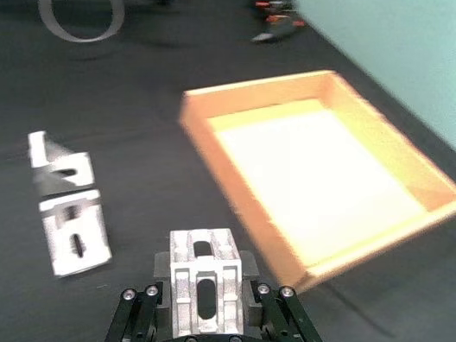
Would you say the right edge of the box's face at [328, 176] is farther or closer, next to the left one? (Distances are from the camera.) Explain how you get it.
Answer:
Normal (right, down, forward): x=0.28, y=-0.60, z=-0.75
Result: farther
